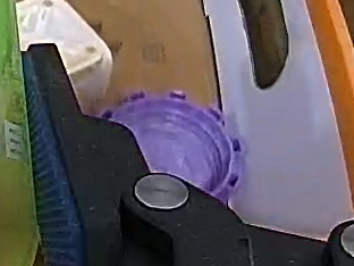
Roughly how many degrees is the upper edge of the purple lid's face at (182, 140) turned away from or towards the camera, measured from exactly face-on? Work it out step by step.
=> Normal (right, down, forward): x=0.35, y=-0.55, z=-0.76
Result: 35 degrees away.
